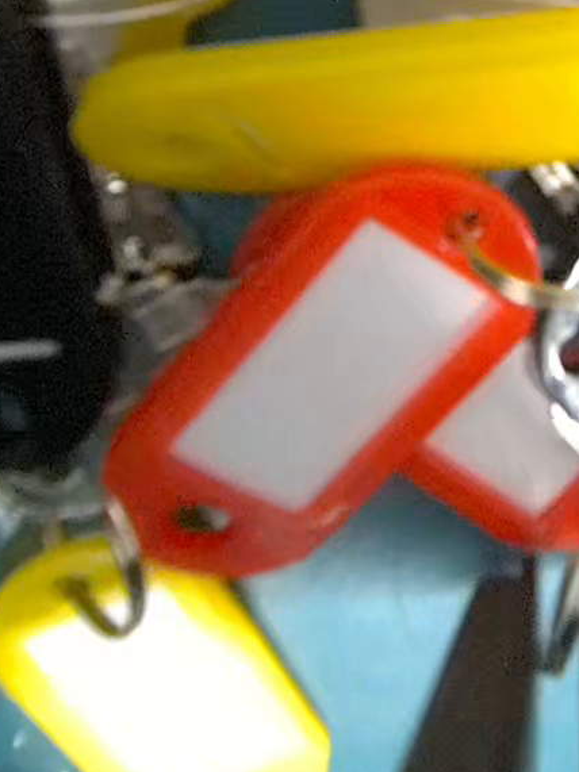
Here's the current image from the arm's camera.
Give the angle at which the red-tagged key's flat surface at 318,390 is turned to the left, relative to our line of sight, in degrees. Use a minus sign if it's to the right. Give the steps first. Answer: Normal (right, down, forward): x=-0.06, y=0.66, z=-0.75
Result: 2
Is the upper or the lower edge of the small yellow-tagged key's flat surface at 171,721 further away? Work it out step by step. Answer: Normal (right, down, forward): x=-0.02, y=0.62, z=-0.79
Result: lower
